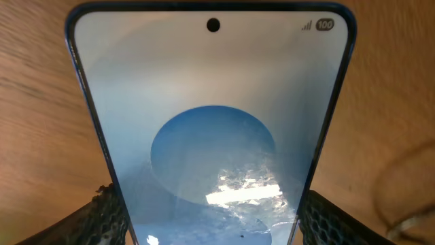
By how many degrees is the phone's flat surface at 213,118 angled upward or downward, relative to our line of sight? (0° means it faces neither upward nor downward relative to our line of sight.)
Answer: Down by 26°.
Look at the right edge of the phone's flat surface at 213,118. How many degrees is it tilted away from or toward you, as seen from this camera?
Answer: 0°.
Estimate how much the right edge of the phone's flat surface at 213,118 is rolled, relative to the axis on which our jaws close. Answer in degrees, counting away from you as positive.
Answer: 1
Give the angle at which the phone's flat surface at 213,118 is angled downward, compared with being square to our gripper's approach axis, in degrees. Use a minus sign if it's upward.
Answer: 1
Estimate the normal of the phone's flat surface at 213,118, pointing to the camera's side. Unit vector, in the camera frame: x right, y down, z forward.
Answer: (0.02, 0.46, -0.89)
